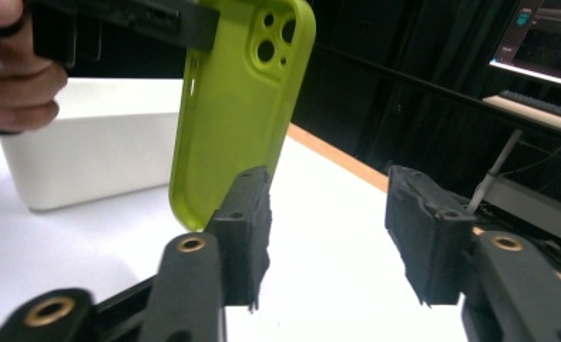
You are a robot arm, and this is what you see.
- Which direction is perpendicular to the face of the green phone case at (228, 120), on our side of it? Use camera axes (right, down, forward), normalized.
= [-0.65, 0.13, -0.75]
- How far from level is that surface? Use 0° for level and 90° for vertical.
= 82 degrees
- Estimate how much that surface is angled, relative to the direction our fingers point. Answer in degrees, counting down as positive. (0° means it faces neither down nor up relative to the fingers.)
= -8
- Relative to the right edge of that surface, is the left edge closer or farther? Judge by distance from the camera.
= farther
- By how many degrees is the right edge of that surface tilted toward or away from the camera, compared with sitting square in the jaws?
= toward the camera by 37 degrees
